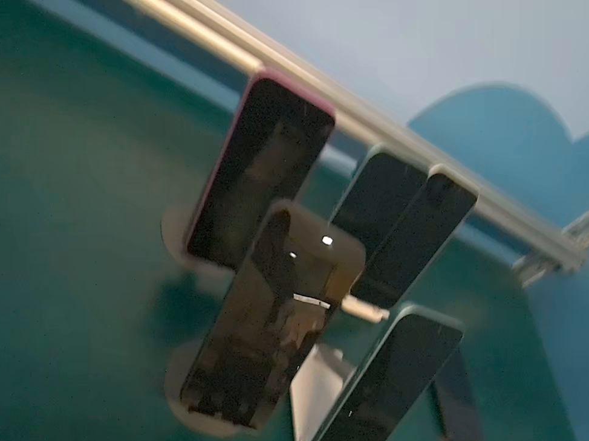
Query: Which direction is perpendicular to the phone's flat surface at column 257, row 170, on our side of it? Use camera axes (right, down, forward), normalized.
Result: [0.17, 0.55, -0.82]
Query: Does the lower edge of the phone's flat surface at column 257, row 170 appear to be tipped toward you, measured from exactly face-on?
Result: no
